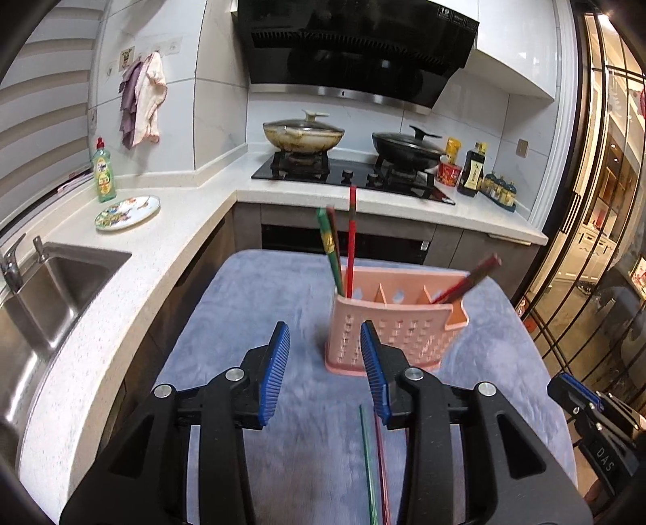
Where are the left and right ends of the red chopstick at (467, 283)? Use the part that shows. (433, 307) and (499, 258)
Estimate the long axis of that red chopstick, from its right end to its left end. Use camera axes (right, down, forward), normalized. [-0.50, 0.58, 0.64]
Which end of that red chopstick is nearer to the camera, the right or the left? right
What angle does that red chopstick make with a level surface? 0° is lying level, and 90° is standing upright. 62 deg
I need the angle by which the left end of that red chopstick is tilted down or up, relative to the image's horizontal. down by 37 deg
